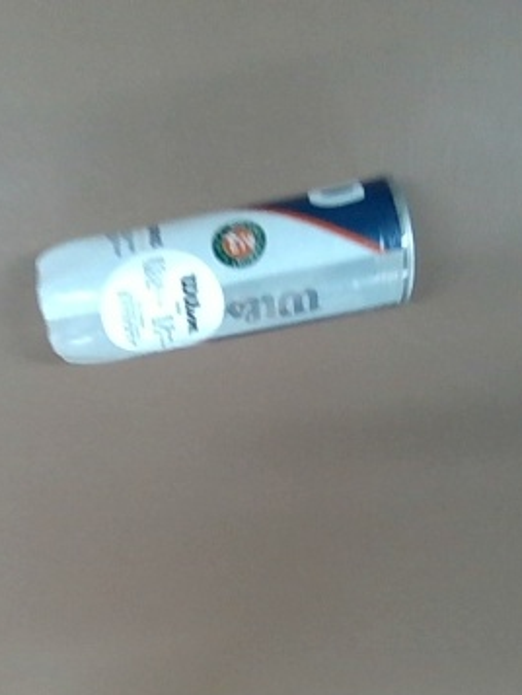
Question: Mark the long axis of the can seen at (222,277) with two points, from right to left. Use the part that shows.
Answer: (412,235) and (43,318)

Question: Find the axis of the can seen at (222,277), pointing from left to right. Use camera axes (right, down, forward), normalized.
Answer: x=0.98, y=-0.20, z=0.08

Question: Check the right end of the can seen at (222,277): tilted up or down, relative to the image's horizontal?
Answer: Up.

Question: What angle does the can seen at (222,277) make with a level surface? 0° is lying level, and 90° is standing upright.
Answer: 0 deg.

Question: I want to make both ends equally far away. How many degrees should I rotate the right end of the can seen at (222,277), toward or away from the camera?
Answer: Turn it 3 deg toward the camera.

